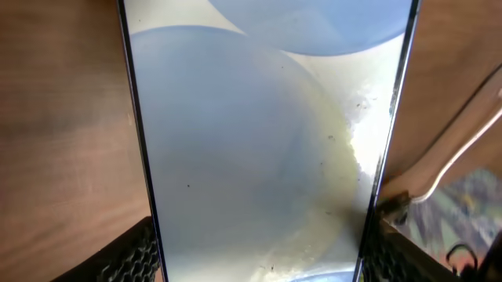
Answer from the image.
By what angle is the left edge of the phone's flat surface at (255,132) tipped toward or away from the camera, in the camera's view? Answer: Toward the camera by 1 deg.
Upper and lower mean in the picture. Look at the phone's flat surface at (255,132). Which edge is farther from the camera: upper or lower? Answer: The lower edge.
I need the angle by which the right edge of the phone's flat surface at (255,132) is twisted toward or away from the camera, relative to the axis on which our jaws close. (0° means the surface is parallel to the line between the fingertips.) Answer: Away from the camera by 1 deg.
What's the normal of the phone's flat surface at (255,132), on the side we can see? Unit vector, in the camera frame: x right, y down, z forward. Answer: [0.01, 0.34, -0.94]
